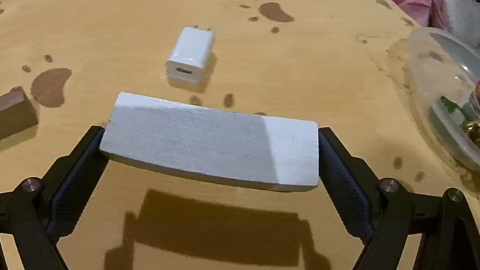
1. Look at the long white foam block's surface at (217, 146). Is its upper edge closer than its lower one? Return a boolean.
False
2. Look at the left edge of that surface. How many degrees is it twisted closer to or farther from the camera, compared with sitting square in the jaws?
1° closer
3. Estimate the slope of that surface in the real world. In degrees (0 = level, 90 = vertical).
9°
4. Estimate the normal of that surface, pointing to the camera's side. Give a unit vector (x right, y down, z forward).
[0.13, -0.39, -0.91]
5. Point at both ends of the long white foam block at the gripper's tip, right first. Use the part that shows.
(321, 159) and (104, 121)
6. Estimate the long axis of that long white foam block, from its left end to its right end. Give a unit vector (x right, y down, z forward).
[0.98, 0.16, 0.08]
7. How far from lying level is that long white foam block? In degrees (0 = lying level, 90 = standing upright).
2°
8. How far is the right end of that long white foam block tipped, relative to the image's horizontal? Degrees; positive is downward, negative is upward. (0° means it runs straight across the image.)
10
